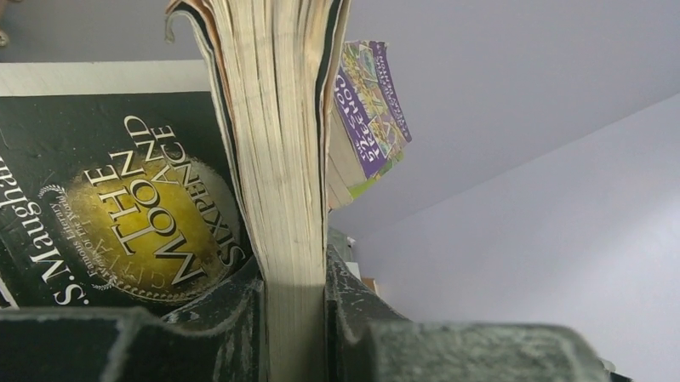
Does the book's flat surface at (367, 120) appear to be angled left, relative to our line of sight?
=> no
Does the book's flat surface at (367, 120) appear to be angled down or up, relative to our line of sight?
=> up
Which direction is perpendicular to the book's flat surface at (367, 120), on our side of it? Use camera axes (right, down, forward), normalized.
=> x=0.84, y=-0.31, z=-0.45
